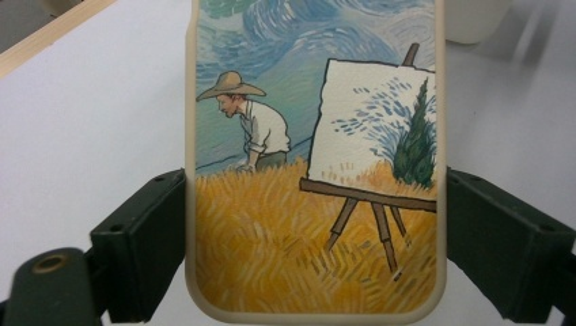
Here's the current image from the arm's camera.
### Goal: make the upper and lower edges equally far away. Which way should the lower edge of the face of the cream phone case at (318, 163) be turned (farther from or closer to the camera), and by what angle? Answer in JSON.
{"turn": "farther", "degrees": 5}

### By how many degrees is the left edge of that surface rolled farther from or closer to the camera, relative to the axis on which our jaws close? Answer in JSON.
{"direction": "farther", "degrees": 2}

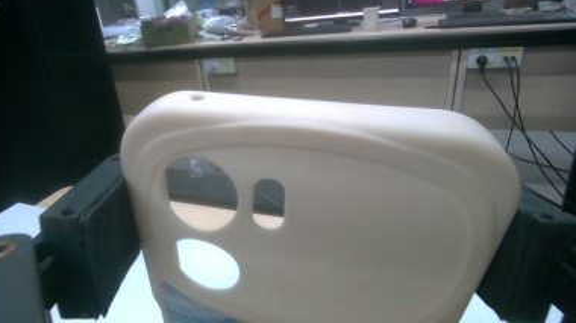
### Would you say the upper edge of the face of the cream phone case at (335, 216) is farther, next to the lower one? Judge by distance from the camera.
no

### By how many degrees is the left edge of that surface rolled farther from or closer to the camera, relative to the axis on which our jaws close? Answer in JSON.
{"direction": "farther", "degrees": 13}

